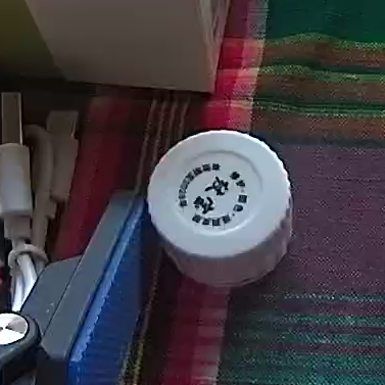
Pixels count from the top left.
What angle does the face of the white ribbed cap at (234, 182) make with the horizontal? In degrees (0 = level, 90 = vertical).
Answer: 5°
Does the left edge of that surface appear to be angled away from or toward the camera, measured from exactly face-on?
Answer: Away
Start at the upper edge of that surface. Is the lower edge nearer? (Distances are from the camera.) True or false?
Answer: True
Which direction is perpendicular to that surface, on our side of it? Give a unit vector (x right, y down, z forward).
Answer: x=-0.19, y=-0.36, z=-0.91
